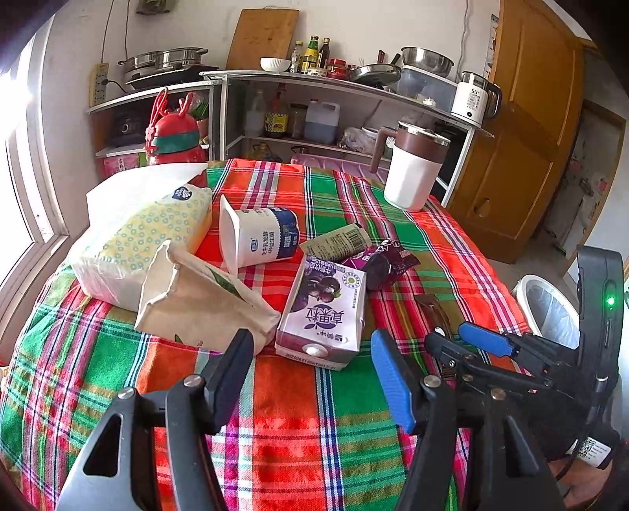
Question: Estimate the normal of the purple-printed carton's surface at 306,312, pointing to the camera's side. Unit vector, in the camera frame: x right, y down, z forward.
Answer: (0.27, -0.71, -0.66)

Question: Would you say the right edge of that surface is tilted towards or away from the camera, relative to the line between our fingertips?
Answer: Away.

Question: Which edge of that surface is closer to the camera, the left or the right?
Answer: Left.

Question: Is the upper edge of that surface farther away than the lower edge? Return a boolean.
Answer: True

